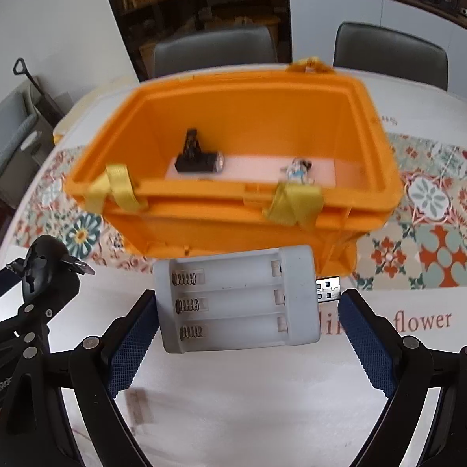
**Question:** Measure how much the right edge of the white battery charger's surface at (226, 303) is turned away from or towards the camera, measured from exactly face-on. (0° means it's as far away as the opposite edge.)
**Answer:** 9 deg towards

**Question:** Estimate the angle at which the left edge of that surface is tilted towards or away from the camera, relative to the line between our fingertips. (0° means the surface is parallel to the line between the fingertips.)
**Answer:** 3 deg away

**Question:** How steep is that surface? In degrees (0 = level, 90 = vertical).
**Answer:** 20 deg

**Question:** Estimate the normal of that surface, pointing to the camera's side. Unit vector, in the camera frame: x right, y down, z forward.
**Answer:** x=-0.12, y=-0.15, z=-0.98

